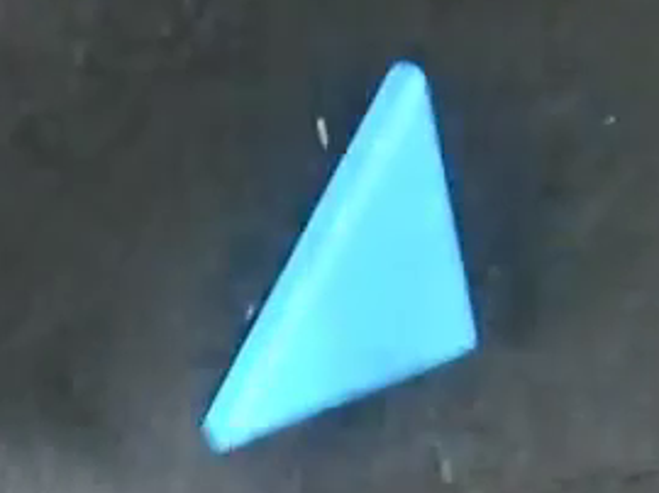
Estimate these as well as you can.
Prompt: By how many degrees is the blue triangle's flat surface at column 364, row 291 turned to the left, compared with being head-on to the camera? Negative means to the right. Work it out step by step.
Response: Normal (right, down, forward): x=0.31, y=0.23, z=-0.92
Result: -20

